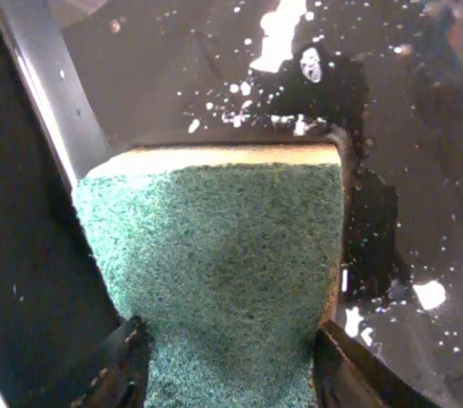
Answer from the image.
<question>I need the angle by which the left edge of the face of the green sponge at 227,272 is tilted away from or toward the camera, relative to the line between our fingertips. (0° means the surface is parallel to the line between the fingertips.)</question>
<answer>Away by 5 degrees</answer>
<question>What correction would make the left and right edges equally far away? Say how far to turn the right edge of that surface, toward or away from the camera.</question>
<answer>Turn it away from the camera by 6 degrees</answer>
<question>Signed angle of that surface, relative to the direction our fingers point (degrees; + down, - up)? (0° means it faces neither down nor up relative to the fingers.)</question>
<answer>-6</answer>
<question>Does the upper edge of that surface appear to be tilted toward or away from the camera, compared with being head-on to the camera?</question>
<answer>Toward</answer>
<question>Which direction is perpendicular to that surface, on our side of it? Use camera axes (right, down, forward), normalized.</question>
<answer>(-0.09, 0.32, -0.94)</answer>
